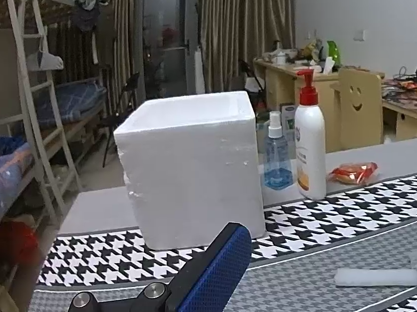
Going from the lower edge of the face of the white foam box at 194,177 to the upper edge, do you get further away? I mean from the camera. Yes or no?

no

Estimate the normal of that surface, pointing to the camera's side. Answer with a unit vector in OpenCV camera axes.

(-0.03, 0.37, -0.93)

